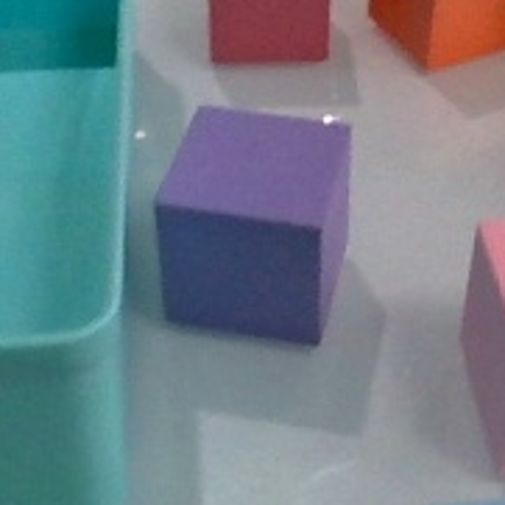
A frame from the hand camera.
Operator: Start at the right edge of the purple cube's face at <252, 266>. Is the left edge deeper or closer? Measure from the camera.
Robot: deeper
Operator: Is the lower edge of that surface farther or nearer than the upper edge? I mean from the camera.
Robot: farther
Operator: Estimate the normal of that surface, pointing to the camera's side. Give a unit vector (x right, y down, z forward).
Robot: x=-0.19, y=0.70, z=-0.69
